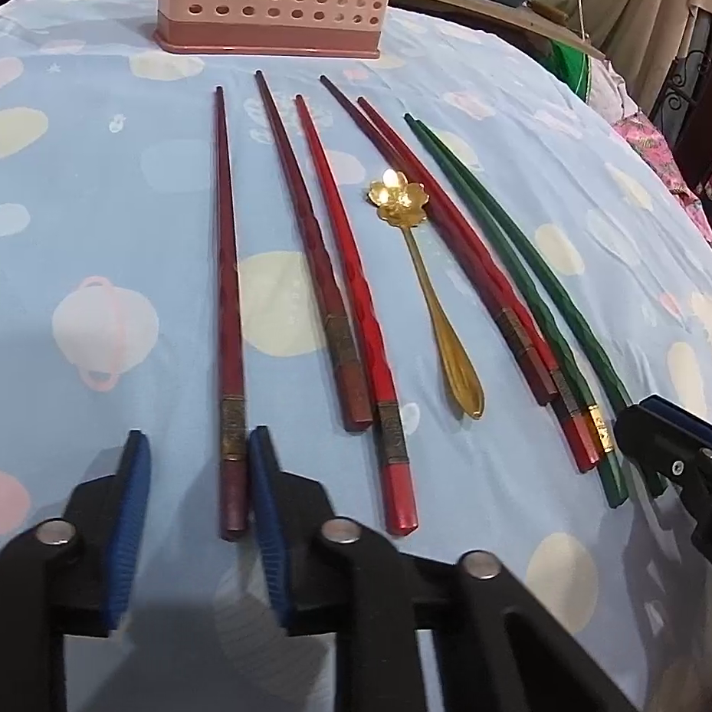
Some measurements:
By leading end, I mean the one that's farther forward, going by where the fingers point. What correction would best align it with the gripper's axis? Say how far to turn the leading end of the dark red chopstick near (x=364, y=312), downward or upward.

Turn it down by 37 degrees

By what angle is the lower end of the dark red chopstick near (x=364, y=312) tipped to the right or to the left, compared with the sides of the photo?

Right by 14 degrees

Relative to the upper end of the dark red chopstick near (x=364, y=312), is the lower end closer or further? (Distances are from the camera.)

Closer

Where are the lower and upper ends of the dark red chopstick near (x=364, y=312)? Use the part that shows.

(x=405, y=535) and (x=297, y=95)

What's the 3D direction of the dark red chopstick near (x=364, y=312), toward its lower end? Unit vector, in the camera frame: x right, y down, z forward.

(0.17, 0.83, -0.52)

